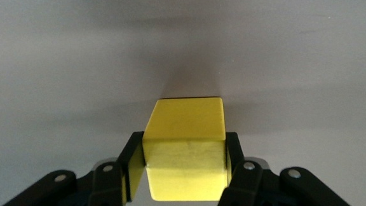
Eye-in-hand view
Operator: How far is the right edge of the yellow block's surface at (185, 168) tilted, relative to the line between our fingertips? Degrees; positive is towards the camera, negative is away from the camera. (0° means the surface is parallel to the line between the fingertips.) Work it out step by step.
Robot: Normal (right, down, forward): [-0.14, 0.51, -0.85]
Line between the fingertips: [1.00, -0.01, -0.07]
Result: 5
